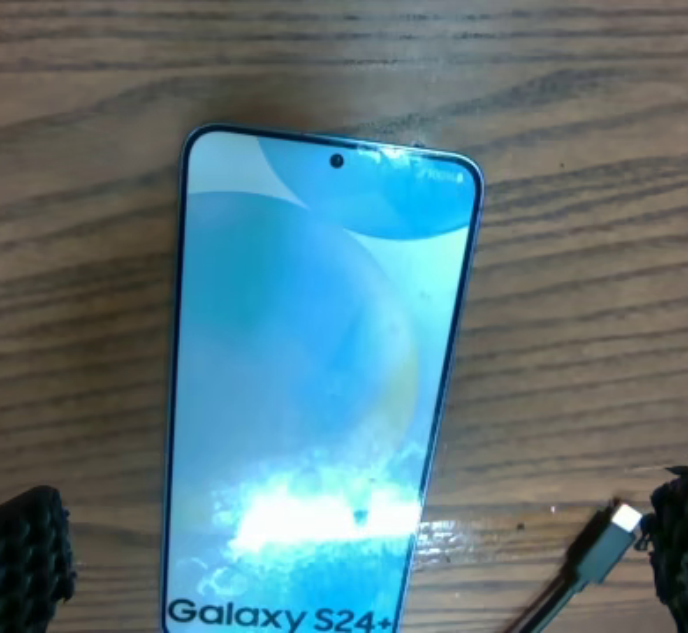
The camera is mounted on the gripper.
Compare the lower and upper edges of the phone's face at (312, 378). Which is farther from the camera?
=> Lower
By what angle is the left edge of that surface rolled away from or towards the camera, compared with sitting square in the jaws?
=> 3° towards
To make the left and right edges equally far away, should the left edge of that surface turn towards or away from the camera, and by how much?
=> 0°
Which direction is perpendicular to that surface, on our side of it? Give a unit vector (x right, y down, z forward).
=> x=0.05, y=0.29, z=-0.96
